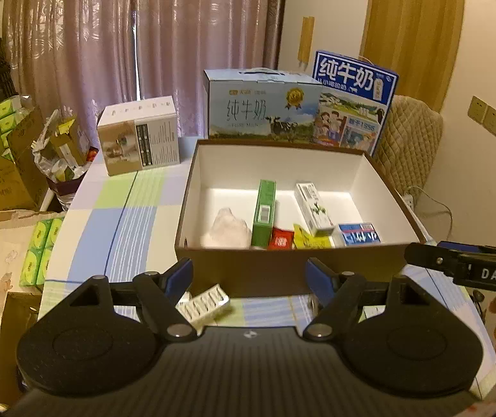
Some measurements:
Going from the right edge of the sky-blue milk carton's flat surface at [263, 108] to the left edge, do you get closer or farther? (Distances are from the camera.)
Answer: Closer
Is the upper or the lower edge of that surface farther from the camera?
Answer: Lower
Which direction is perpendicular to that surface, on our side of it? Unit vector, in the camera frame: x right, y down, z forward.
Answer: (0.27, 0.68, -0.68)
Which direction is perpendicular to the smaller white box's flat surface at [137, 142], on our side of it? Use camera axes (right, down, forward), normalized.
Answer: (0.35, 0.68, -0.64)
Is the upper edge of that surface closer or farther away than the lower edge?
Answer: Closer
